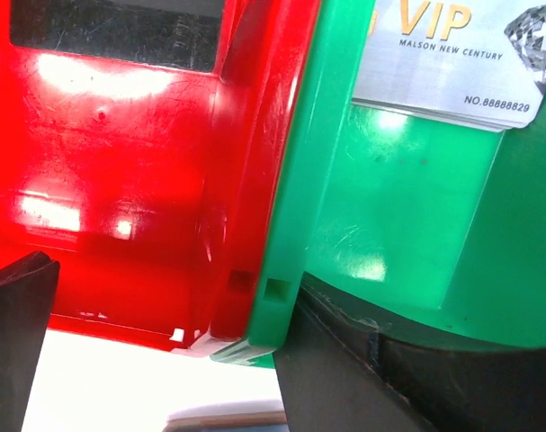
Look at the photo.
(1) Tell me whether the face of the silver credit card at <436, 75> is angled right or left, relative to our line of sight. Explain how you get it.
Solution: Normal (right, down, forward): x=0.21, y=0.30, z=-0.93
Result: right
